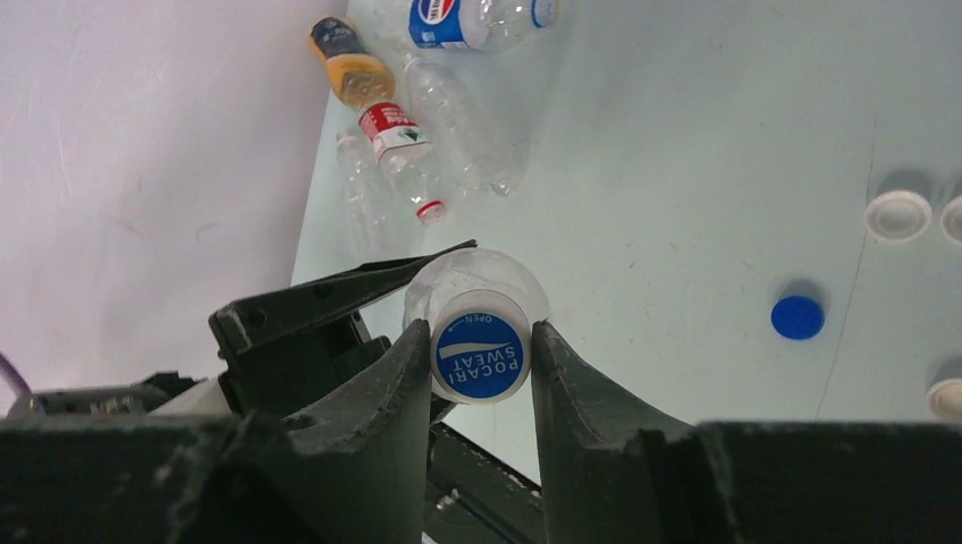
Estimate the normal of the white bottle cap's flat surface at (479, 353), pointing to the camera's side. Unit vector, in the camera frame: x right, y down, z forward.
[0.02, 0.12, -0.99]
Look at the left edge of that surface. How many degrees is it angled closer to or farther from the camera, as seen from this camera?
1 degree closer
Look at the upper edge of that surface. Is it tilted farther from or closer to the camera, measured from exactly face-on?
Closer
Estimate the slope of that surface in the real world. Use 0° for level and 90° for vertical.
42 degrees
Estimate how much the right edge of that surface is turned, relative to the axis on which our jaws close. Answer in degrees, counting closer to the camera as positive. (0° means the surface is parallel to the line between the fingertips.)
-2
